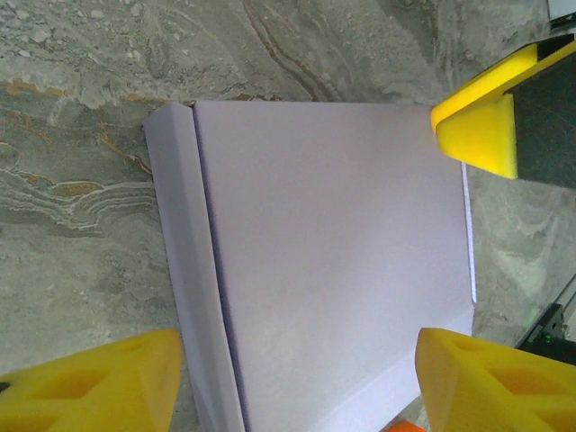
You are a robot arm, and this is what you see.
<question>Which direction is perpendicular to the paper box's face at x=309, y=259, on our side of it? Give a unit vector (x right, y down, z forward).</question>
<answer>(0.59, -0.01, -0.81)</answer>
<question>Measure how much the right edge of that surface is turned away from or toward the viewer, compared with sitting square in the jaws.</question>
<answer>away from the viewer by 38 deg</answer>
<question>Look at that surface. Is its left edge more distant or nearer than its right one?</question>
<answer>nearer</answer>
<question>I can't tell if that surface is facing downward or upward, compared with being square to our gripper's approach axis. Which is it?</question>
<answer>upward</answer>
